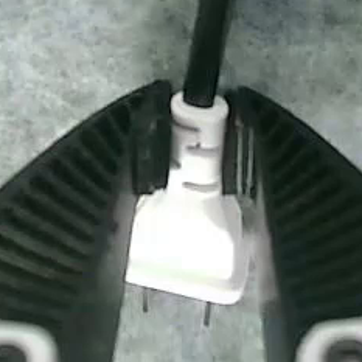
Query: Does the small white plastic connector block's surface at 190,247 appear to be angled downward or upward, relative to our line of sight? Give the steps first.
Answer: Normal (right, down, forward): (-0.17, 0.56, -0.81)
Result: down
